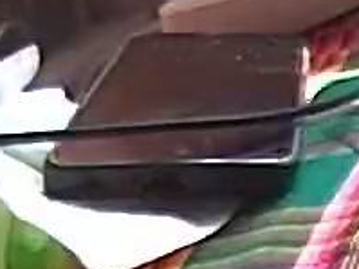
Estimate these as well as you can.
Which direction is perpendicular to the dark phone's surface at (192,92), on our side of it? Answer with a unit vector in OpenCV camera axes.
x=0.03, y=-0.95, z=-0.31
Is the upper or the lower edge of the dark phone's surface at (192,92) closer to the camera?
Lower.
